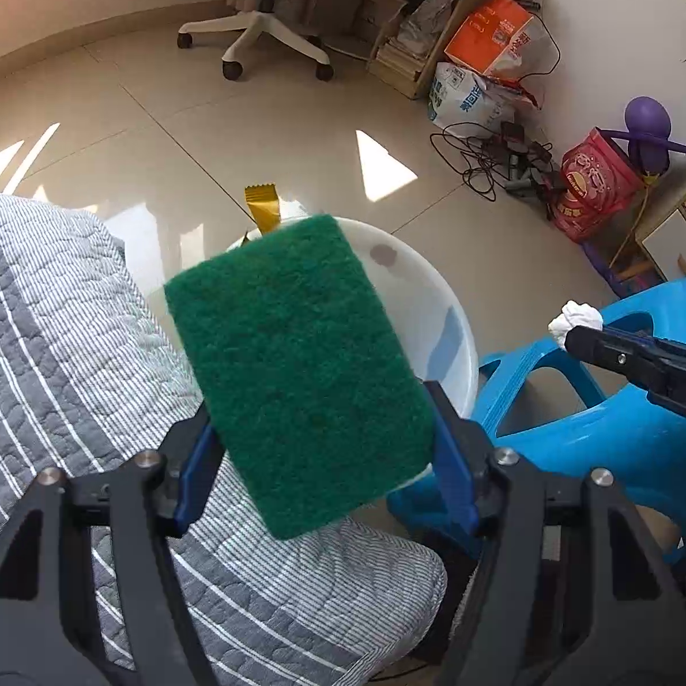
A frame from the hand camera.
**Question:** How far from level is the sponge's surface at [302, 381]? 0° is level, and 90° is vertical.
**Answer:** 21°.

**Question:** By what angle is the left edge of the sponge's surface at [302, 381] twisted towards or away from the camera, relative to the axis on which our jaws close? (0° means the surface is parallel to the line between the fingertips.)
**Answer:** Towards by 3°.

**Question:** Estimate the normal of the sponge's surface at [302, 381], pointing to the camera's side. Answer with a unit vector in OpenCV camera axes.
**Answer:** x=0.11, y=-0.10, z=-0.99

